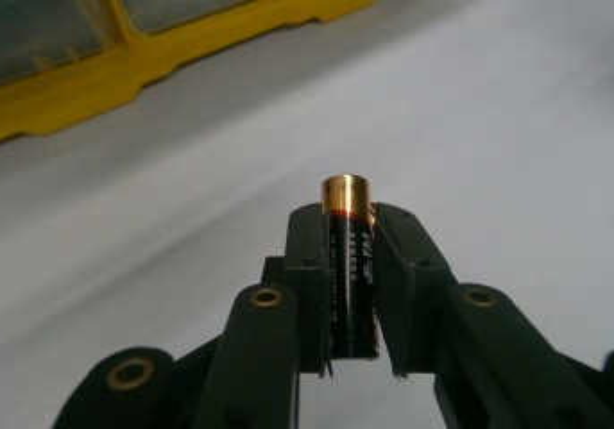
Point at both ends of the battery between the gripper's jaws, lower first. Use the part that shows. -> 356,358 and 343,175
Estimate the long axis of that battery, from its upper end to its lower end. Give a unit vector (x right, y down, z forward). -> [0.04, 0.96, -0.27]
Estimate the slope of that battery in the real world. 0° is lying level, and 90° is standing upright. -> 15 degrees
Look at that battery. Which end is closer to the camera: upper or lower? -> Lower
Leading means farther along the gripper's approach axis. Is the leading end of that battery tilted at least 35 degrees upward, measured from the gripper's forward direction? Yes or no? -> Yes
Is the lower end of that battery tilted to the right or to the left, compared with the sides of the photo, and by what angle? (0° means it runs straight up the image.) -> Right by 4 degrees
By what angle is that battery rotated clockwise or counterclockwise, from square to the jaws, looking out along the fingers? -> CCW by 3 degrees
